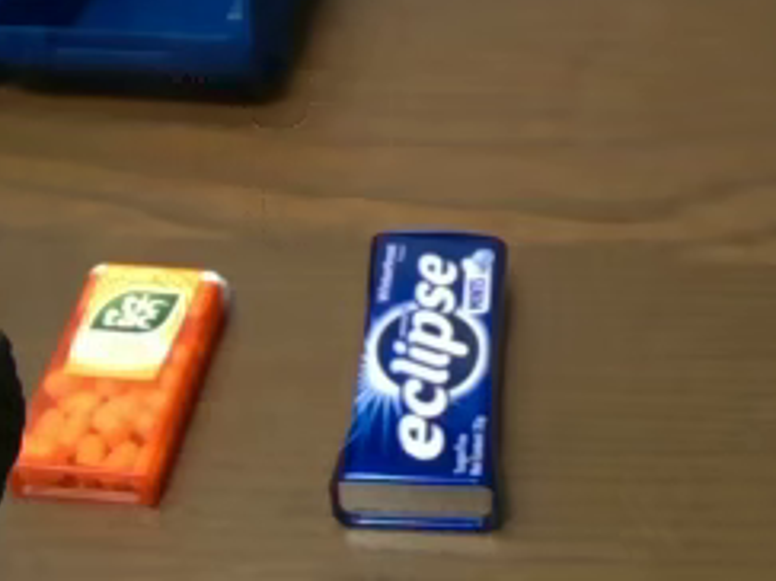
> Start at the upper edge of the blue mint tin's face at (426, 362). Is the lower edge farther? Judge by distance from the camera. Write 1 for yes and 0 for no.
0
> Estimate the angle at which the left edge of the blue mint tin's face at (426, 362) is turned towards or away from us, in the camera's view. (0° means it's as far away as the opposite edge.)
2° away.
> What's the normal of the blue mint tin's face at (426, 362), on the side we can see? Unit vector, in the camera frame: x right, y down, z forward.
x=-0.05, y=-0.63, z=-0.77
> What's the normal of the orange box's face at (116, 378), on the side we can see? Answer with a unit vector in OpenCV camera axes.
x=-0.05, y=-0.59, z=-0.81
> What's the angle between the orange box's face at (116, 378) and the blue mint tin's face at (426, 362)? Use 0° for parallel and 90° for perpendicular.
3°.
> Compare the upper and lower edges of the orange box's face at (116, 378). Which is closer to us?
Lower.
